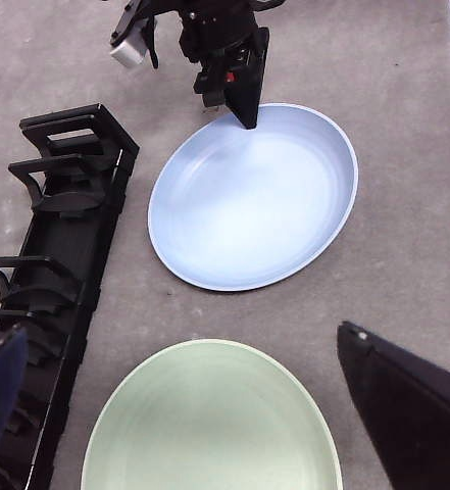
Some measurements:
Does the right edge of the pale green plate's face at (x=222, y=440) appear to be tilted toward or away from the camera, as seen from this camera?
toward

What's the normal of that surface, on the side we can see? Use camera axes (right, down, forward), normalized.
(-0.39, -0.38, -0.84)

